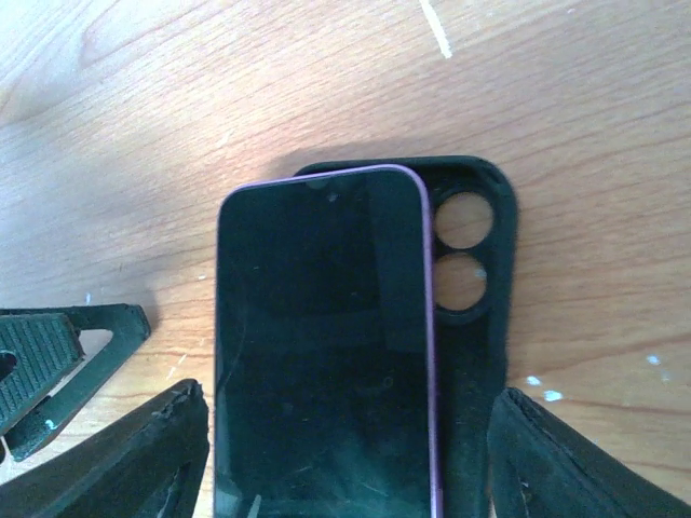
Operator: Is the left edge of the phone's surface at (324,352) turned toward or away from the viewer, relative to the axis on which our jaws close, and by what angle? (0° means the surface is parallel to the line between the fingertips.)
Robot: Away by 24 degrees.
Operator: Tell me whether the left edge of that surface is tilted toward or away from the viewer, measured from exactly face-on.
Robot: Away.
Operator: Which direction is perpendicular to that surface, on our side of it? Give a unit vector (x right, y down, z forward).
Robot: (-0.42, -0.06, -0.91)
